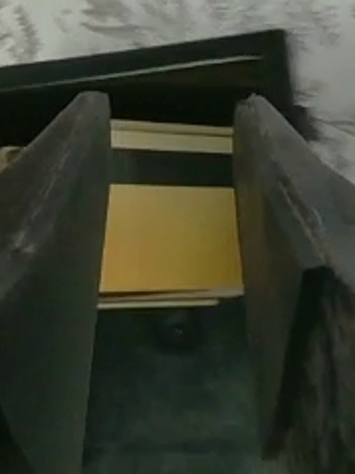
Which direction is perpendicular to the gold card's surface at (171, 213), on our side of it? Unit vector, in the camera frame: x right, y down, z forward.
x=0.30, y=-0.07, z=-0.95
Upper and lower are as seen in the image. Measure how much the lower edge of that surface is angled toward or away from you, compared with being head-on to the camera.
toward by 6°
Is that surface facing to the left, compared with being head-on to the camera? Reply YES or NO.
NO
